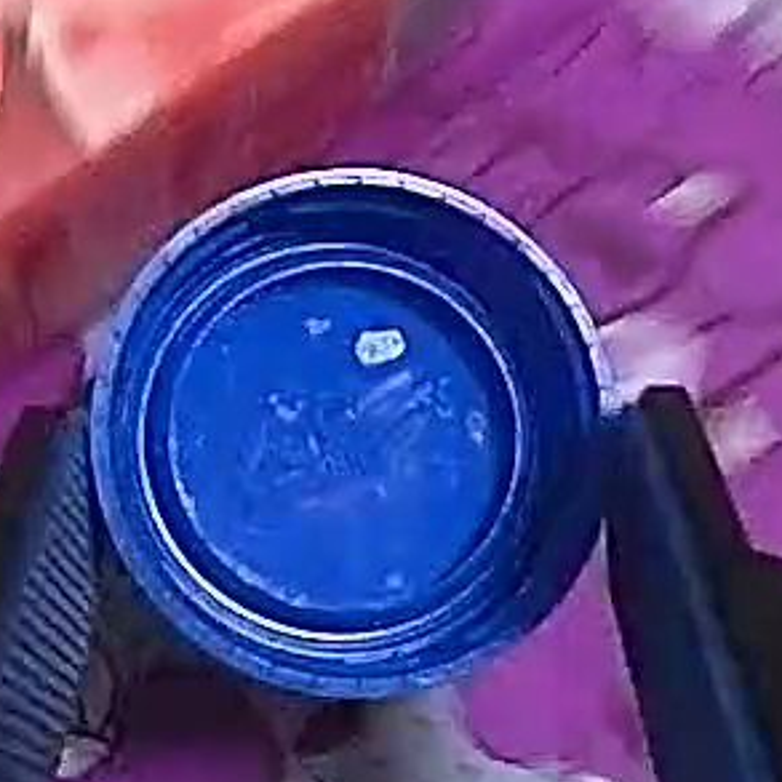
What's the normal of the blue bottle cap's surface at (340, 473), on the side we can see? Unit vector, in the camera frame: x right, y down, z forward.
x=0.16, y=-0.26, z=-0.95

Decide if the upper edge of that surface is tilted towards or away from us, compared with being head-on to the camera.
away from us

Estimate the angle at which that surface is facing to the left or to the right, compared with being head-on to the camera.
8° to the right

